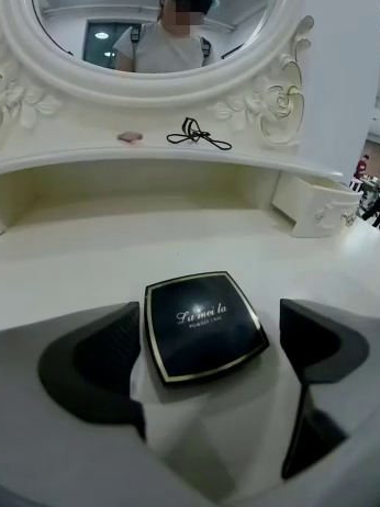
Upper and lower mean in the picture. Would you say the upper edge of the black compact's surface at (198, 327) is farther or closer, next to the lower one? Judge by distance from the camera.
farther
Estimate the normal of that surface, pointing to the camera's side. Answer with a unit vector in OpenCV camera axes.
x=0.04, y=-0.64, z=-0.76
